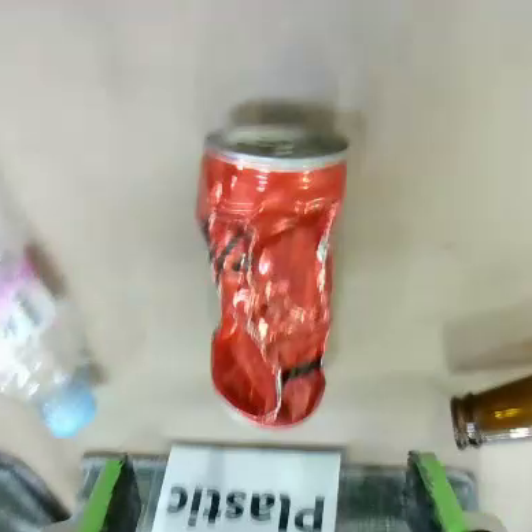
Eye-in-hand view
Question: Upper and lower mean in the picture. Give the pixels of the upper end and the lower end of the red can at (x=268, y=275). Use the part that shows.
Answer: (x=272, y=125) and (x=264, y=425)

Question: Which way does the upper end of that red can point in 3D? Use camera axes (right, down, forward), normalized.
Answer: x=0.02, y=-0.86, z=-0.51

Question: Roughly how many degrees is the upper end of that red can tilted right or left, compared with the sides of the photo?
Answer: right by 1 degree

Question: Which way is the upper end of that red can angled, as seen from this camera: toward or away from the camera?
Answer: toward

